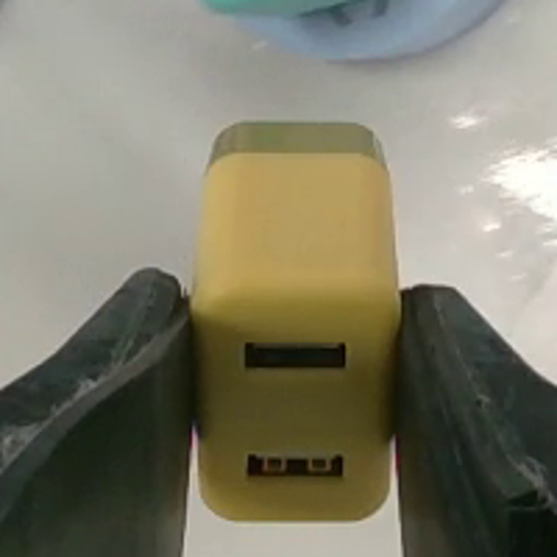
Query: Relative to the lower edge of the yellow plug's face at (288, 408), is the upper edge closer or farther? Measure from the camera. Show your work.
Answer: Normal (right, down, forward): (-0.02, 0.53, -0.85)
Result: closer
